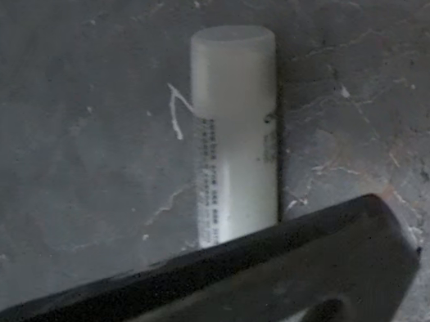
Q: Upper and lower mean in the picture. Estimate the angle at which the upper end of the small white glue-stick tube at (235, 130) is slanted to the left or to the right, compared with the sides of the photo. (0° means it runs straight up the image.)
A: 1 degree left
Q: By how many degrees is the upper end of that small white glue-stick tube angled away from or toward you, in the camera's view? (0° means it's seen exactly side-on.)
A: 21 degrees toward
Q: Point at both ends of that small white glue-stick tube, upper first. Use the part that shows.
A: (234, 25) and (236, 239)
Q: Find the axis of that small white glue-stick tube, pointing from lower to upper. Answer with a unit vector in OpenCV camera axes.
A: [-0.08, -0.92, -0.38]
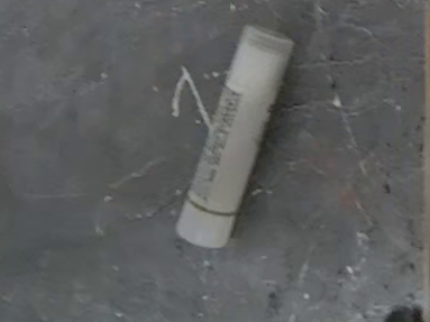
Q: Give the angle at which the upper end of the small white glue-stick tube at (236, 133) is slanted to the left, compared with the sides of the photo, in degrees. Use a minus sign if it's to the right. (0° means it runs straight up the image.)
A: -18
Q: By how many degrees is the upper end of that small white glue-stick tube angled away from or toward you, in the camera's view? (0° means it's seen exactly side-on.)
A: 13 degrees toward
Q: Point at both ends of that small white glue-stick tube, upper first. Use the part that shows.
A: (270, 30) and (198, 245)
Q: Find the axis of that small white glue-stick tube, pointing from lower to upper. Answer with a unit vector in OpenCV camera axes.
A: [0.30, -0.92, -0.25]
